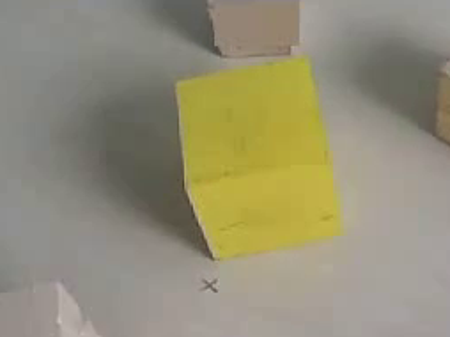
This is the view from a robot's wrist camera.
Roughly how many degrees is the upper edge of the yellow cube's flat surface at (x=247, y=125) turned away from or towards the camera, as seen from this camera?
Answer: Away by 39°
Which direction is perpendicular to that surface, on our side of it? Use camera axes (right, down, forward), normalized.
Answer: x=-0.17, y=-0.58, z=-0.80
